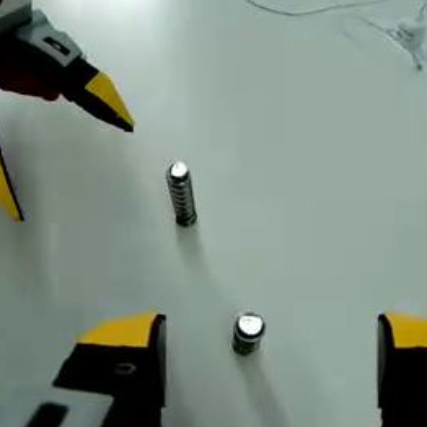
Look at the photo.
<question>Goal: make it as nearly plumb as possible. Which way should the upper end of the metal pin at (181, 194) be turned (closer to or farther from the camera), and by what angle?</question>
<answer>Turn it 5 deg closer to the camera.</answer>
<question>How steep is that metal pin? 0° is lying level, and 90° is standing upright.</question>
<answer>85 deg.</answer>
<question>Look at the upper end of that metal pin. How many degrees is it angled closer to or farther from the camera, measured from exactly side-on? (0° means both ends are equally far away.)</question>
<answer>50 deg closer.</answer>
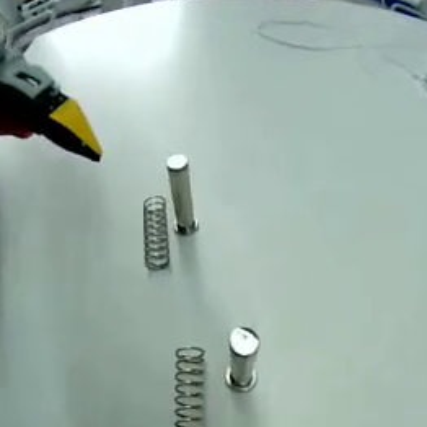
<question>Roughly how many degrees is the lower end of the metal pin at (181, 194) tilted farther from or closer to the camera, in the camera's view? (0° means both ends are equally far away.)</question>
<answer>47 deg farther.</answer>
